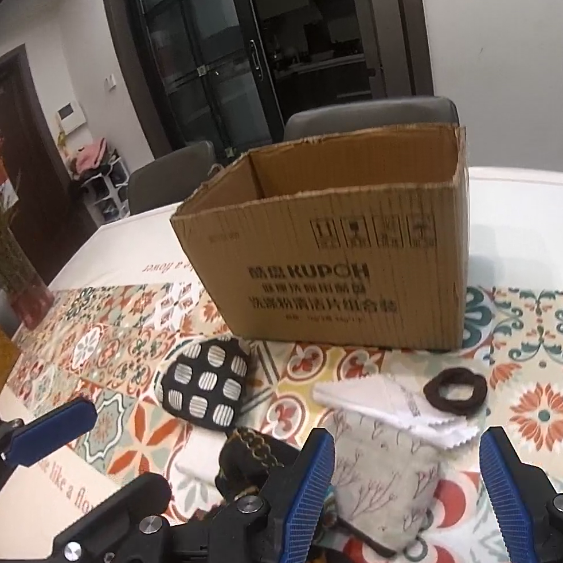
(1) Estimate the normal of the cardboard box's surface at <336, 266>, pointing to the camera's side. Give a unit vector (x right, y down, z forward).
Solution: x=-0.40, y=0.66, z=-0.64
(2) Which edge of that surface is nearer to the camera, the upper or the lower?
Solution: Upper
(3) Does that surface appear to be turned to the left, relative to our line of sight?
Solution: Yes
